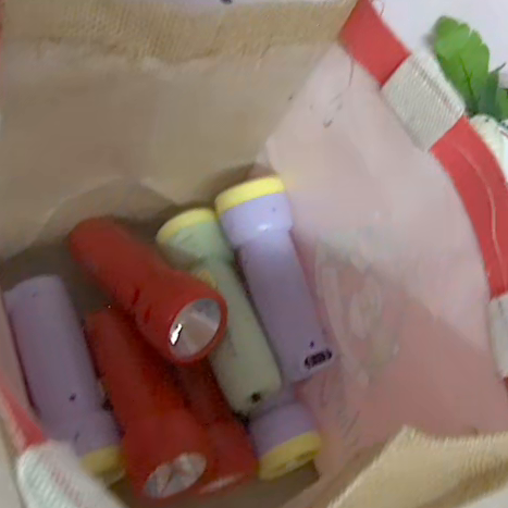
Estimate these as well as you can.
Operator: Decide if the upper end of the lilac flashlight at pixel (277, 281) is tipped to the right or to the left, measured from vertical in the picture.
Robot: to the left
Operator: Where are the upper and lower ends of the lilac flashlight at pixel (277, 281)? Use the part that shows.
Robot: (242, 183) and (311, 377)
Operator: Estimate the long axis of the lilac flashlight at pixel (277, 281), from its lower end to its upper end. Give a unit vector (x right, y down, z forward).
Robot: [-0.35, -0.94, 0.02]
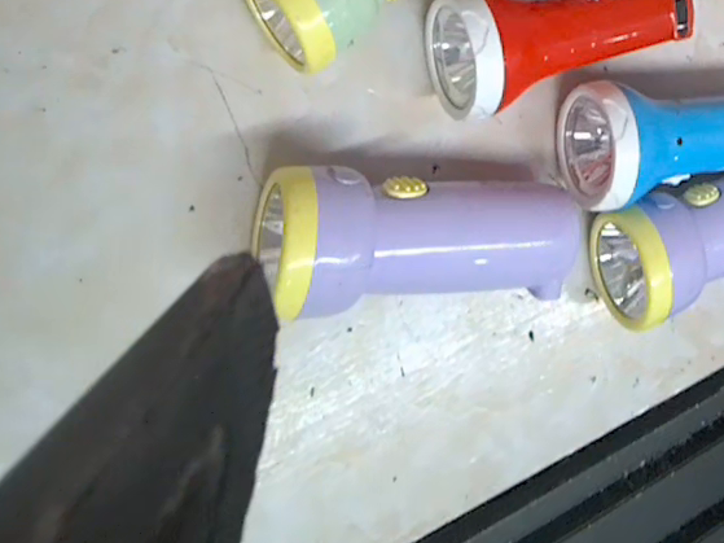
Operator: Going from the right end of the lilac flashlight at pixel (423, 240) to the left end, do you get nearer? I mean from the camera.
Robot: yes
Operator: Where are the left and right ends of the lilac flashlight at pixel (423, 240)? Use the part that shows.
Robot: (251, 240) and (586, 240)
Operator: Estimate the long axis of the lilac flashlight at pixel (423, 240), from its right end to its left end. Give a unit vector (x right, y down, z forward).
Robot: [-0.91, -0.03, -0.41]
